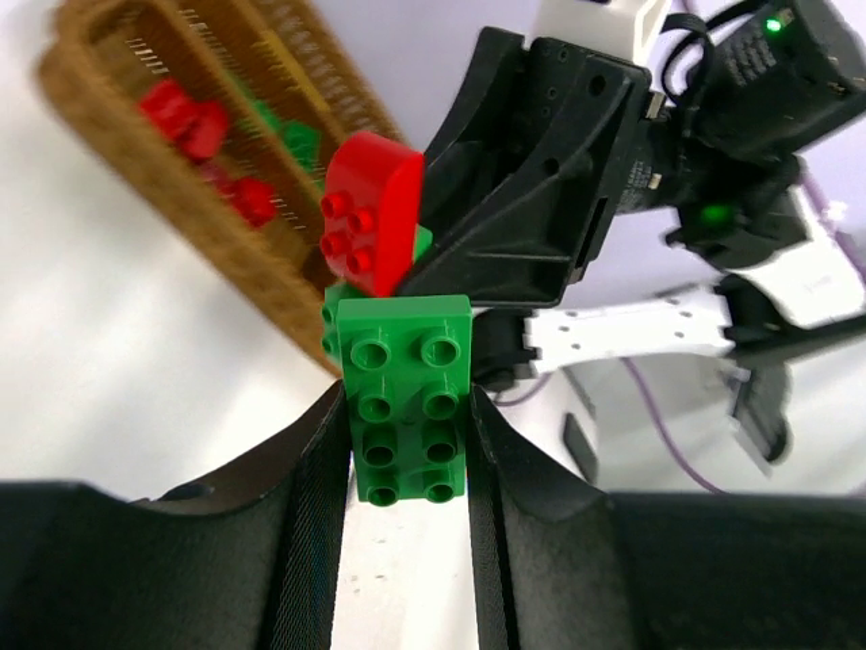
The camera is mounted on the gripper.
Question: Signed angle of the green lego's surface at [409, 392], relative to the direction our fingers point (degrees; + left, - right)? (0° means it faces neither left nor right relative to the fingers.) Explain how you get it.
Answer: Normal (right, down, forward): [0.08, 0.48, -0.87]
Fingers: [0.01, -0.77, 0.64]
Result: -6

